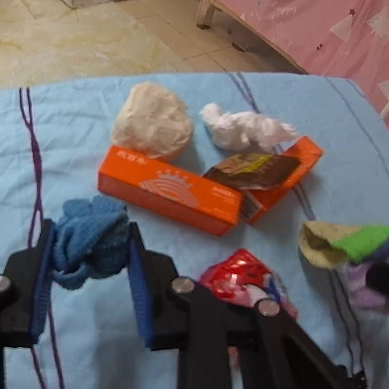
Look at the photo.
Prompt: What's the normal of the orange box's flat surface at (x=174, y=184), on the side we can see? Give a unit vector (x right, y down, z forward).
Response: x=0.29, y=-0.44, z=-0.85

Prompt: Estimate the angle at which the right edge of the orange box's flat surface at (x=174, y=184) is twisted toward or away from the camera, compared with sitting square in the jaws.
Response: toward by 2 deg

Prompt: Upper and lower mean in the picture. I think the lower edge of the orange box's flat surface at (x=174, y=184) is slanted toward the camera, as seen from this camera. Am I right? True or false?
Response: true

